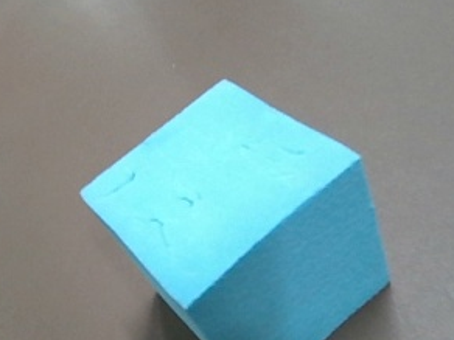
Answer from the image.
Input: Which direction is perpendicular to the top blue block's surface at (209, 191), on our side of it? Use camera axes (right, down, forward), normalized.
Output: x=-0.32, y=-0.66, z=-0.68
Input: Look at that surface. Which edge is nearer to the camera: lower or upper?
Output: Lower.
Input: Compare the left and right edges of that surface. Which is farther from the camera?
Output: Left.
